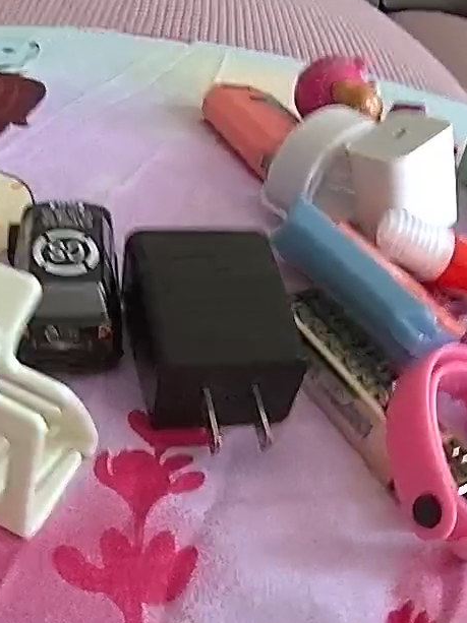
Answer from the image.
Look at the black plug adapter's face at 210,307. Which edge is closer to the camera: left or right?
Left.
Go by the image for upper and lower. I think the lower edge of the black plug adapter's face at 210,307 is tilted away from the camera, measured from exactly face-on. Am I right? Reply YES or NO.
NO
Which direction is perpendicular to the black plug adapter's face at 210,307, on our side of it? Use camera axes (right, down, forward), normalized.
[0.18, -0.67, -0.72]
